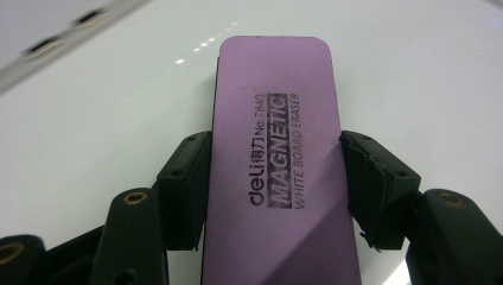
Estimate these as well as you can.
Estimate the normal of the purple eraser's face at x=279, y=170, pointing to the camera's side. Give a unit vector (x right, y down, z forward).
x=0.03, y=-0.37, z=-0.93
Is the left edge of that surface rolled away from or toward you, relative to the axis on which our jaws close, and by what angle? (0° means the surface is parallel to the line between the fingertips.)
toward me by 1 deg
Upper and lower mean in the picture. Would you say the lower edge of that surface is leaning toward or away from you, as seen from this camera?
toward me
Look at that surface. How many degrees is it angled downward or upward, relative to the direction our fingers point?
upward by 40 deg
